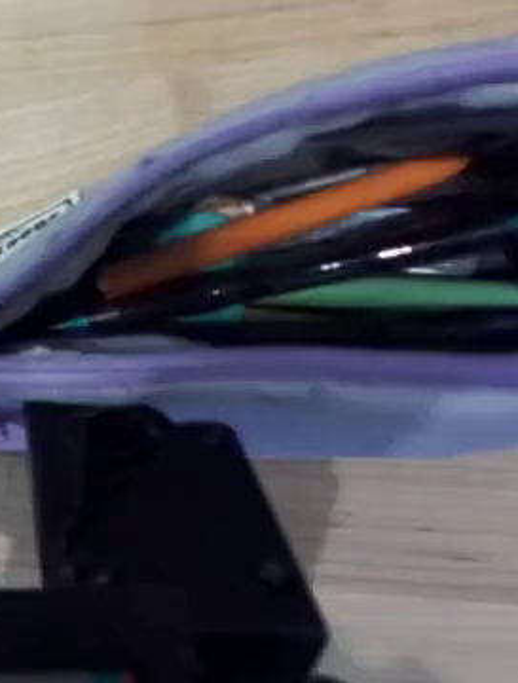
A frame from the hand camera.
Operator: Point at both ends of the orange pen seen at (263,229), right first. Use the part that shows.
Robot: (466,155) and (99,289)
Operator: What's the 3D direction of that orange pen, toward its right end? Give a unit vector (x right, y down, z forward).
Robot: x=0.93, y=-0.34, z=0.14
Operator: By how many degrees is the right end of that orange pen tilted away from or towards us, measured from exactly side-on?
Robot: Away from us by 12°
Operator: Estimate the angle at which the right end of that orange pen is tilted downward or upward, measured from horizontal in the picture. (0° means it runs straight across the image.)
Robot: Upward by 20°
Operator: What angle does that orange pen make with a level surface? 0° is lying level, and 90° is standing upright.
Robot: 4°
